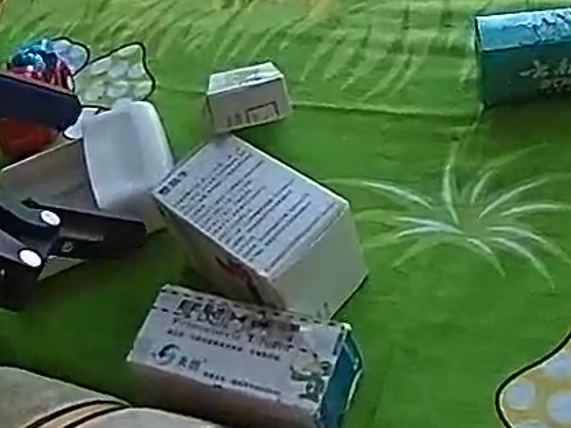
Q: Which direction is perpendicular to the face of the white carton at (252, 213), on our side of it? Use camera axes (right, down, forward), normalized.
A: x=-0.24, y=-0.64, z=-0.73
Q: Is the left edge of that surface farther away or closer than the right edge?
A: farther away
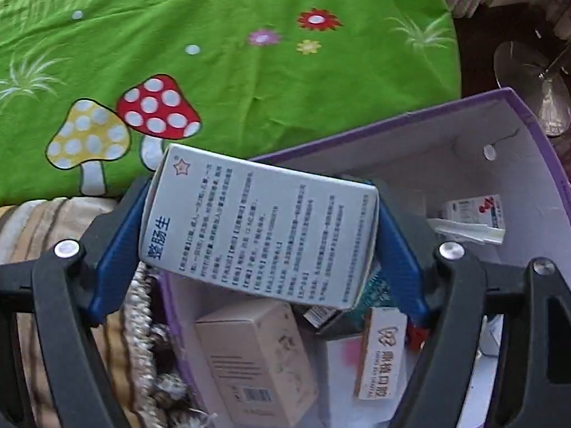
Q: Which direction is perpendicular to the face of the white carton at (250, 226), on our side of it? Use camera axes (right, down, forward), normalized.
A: x=0.08, y=-0.09, z=-0.99
